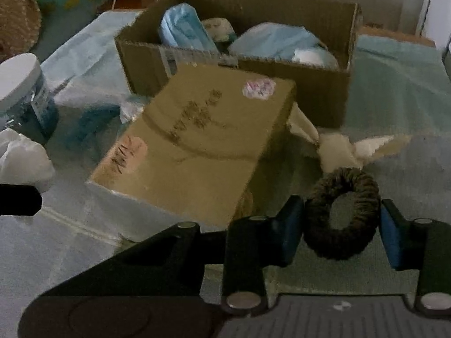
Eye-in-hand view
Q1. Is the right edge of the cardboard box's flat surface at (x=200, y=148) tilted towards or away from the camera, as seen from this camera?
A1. Towards the camera.

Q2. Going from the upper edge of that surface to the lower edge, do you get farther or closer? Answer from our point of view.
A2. Closer.

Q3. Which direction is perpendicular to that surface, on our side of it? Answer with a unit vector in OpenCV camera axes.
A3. [-0.11, -0.64, -0.76]

